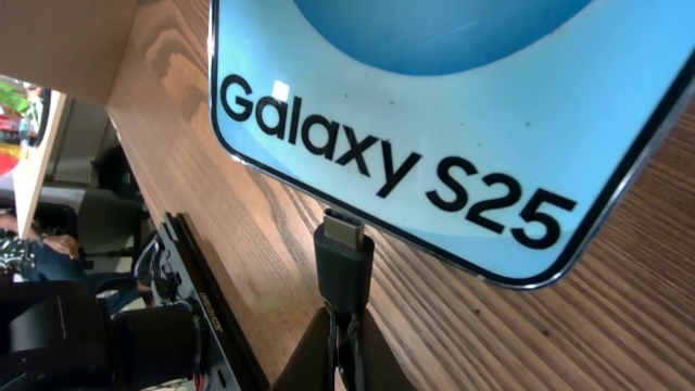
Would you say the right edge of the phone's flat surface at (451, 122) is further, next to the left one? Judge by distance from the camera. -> no
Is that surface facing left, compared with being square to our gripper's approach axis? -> yes
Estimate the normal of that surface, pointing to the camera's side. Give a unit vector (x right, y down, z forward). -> (-0.48, 0.31, -0.82)
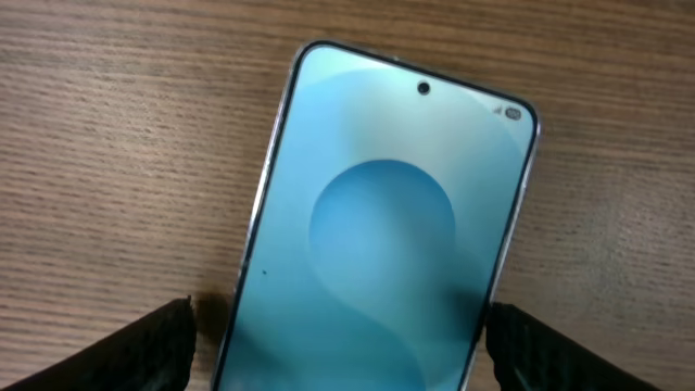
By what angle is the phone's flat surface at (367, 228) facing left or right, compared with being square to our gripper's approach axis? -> right by 5 deg
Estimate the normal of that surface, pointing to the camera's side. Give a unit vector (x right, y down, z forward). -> (0.07, 0.05, -1.00)
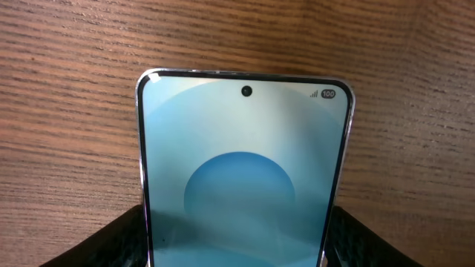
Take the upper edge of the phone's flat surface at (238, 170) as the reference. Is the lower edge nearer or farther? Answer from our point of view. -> farther
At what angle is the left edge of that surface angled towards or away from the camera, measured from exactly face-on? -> towards by 1 deg
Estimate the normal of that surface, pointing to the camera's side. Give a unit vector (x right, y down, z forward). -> (0.01, 0.27, -0.96)
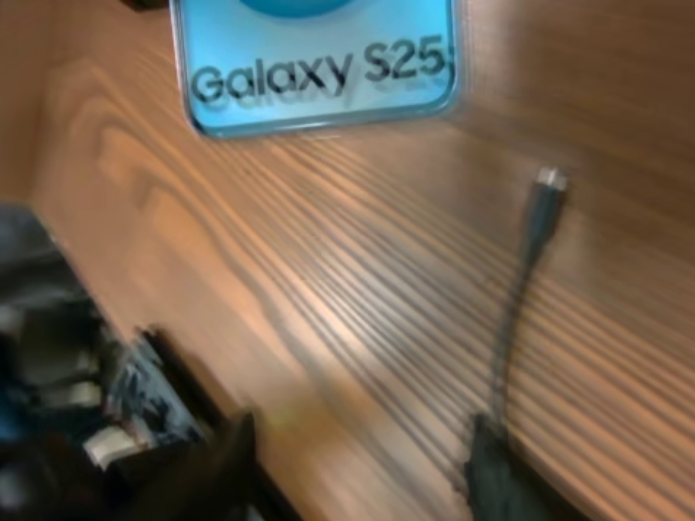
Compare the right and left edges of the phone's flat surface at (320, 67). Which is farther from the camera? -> left
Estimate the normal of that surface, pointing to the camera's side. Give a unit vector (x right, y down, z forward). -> (-0.19, 0.08, -0.98)
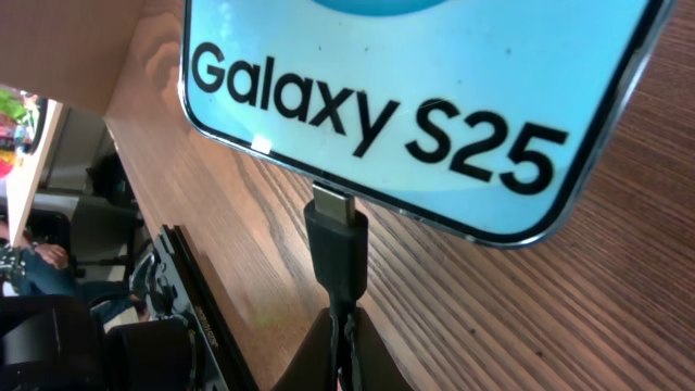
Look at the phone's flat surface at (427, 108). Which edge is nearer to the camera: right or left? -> right
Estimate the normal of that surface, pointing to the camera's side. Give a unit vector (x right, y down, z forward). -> (-0.46, 0.20, -0.86)
